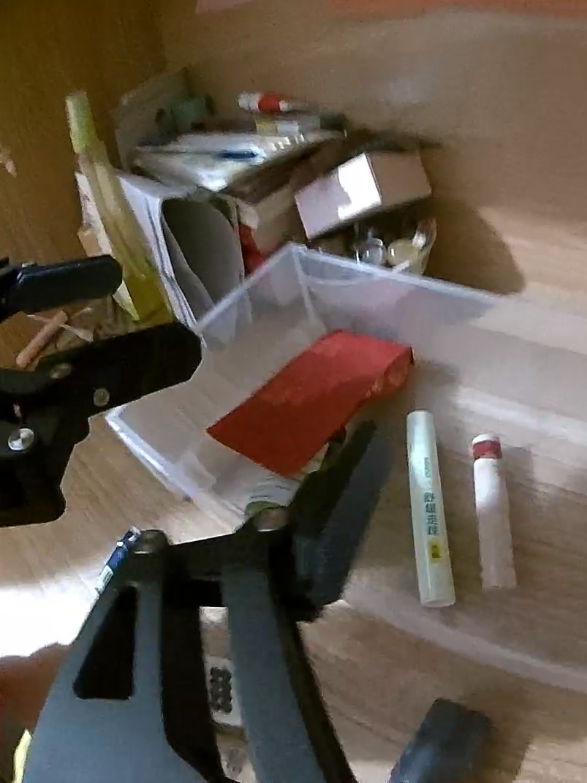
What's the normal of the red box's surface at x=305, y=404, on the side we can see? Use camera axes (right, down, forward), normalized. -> x=-0.10, y=-0.79, z=-0.61
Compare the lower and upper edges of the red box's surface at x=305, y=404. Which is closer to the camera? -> lower
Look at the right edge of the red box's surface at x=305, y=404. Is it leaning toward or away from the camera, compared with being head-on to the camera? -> toward
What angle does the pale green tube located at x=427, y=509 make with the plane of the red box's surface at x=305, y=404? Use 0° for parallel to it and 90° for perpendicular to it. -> 16°
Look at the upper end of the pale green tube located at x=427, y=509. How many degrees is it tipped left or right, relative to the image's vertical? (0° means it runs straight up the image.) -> 5° left
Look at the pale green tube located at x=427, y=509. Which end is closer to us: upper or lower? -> lower
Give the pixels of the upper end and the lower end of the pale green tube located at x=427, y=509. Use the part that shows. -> x=419, y=409 and x=438, y=607
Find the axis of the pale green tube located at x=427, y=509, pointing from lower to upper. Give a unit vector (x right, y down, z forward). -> x=0.14, y=-0.81, z=0.57
